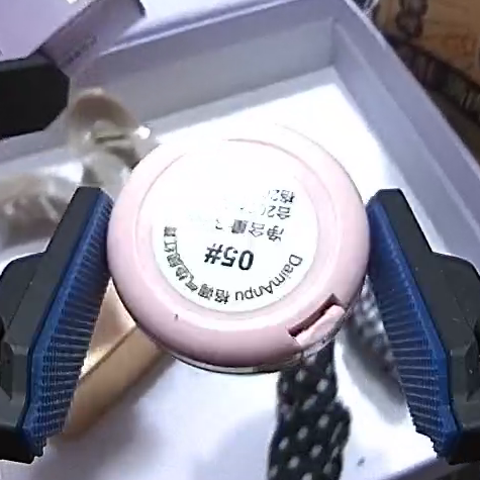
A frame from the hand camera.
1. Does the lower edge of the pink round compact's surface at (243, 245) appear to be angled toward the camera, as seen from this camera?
yes
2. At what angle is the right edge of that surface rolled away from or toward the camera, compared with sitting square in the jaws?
toward by 4 degrees
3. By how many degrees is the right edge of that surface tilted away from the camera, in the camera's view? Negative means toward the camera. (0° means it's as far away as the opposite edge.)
-3
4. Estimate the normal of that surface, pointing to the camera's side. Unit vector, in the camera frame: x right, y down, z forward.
x=-0.06, y=-0.29, z=-0.95
